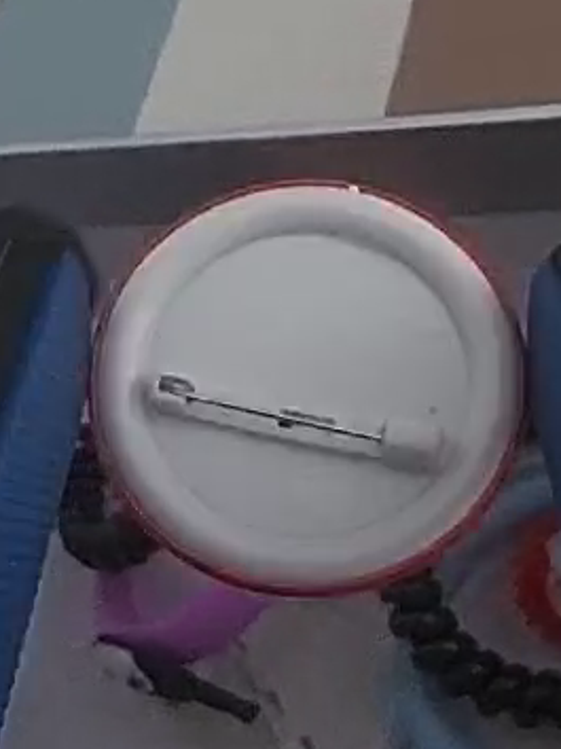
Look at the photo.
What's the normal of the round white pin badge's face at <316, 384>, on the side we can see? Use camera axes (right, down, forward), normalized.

x=-0.03, y=-0.16, z=-0.99

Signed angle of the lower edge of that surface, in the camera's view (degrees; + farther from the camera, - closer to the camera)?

-9

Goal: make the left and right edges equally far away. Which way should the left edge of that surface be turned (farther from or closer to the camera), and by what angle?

0 degrees

